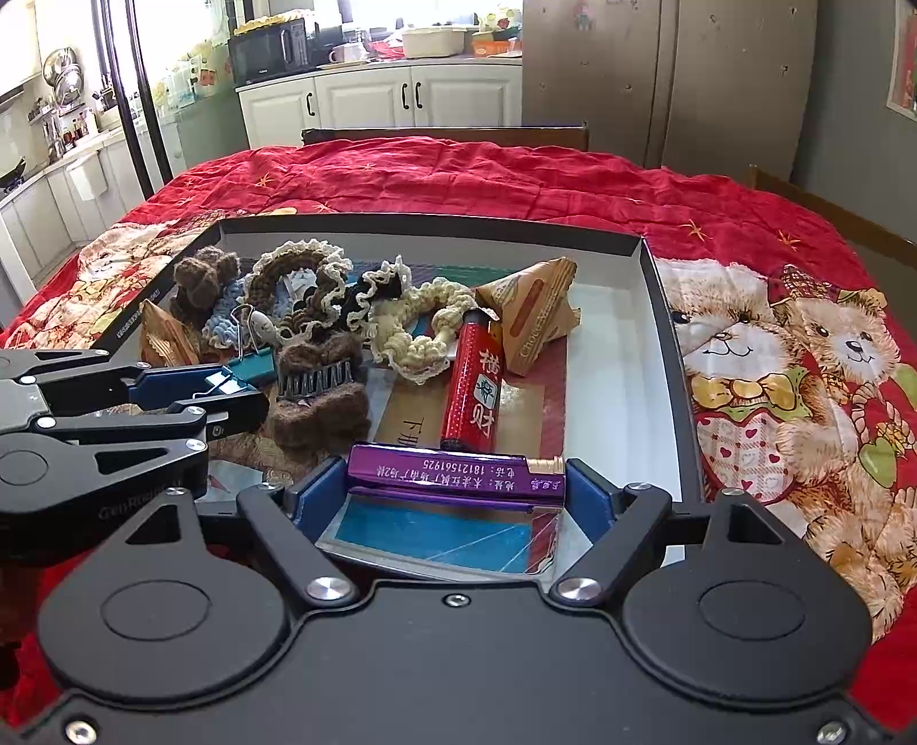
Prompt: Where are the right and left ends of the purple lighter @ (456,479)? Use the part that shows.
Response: (565,486) and (347,466)

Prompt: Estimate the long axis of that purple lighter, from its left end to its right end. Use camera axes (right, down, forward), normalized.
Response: [0.99, 0.08, -0.07]

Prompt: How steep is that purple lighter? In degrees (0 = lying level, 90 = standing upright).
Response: 2°

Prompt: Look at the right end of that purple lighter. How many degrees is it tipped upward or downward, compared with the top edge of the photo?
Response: Down by 5°

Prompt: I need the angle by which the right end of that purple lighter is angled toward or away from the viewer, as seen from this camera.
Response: Toward by 3°

